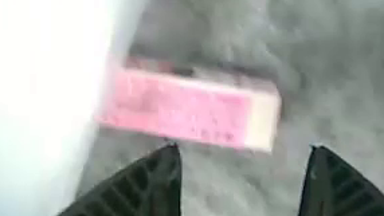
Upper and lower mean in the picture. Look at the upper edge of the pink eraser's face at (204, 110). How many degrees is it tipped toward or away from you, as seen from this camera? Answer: toward by 25 deg
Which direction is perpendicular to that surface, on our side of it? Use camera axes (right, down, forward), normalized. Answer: (-0.05, 0.41, -0.91)
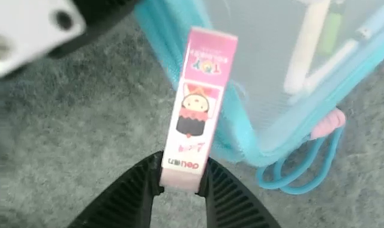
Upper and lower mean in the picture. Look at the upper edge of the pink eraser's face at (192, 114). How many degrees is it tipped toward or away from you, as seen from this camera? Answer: toward by 11 deg
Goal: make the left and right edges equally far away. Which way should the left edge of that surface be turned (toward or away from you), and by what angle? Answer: turn it away from me by 1 deg
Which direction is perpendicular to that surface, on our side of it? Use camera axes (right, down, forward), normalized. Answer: (0.01, 0.19, -0.98)
